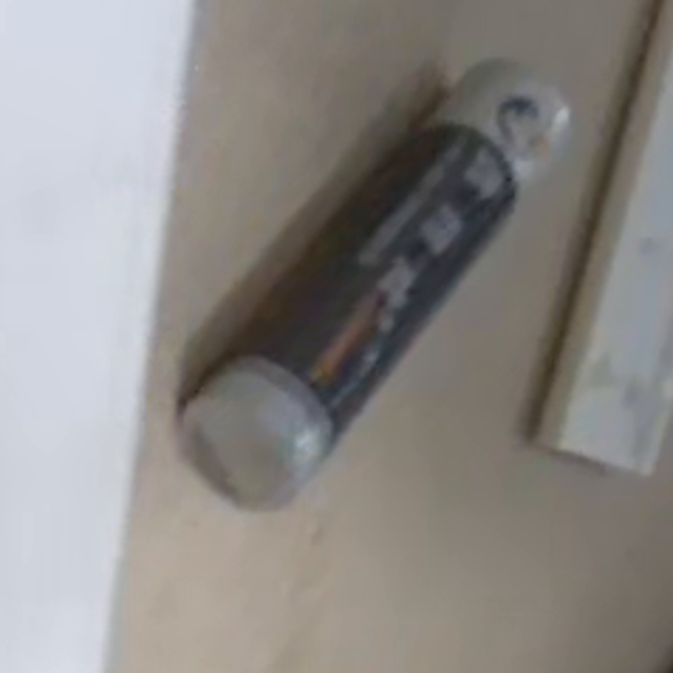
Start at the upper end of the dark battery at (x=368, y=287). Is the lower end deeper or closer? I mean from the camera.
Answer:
closer
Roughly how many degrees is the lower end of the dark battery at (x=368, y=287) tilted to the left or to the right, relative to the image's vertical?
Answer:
39 deg left
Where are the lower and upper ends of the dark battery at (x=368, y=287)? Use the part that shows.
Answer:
(x=211, y=482) and (x=537, y=75)
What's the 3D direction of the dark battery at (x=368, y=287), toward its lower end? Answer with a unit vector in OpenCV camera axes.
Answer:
(-0.48, 0.57, -0.67)
